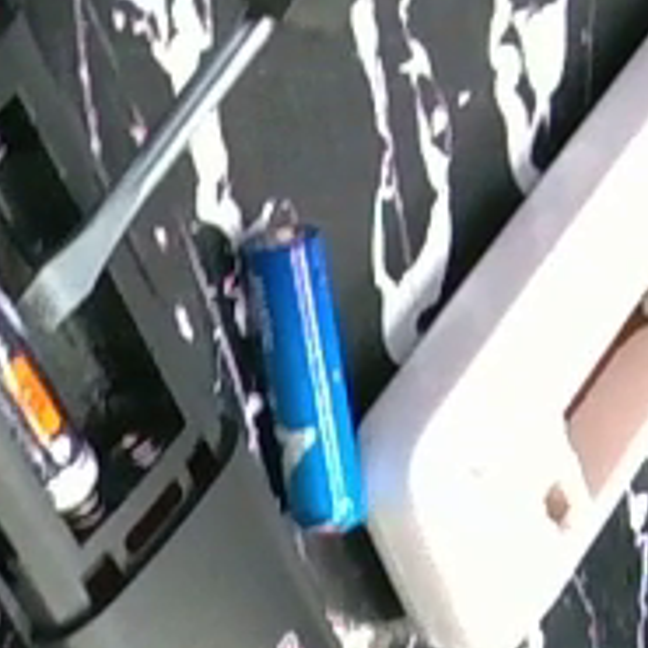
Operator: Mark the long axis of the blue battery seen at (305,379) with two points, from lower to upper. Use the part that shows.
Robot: (332,532) and (278,227)
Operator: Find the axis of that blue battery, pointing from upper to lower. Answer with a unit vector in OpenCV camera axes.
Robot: (0.16, 0.93, 0.34)
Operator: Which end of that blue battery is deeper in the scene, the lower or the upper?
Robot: The lower end
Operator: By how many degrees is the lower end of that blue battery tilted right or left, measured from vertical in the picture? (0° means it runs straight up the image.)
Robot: 10 deg right
